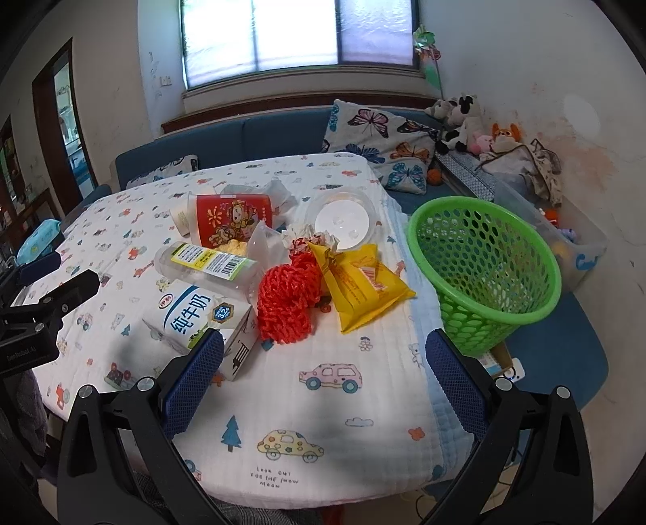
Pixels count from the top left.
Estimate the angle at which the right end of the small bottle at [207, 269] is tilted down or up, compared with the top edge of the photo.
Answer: 16 degrees down
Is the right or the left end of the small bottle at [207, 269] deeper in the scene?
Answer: the left end
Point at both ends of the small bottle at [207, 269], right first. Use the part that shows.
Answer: [259, 284] and [155, 254]
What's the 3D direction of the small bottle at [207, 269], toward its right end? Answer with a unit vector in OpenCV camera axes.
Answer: x=0.95, y=0.18, z=-0.27
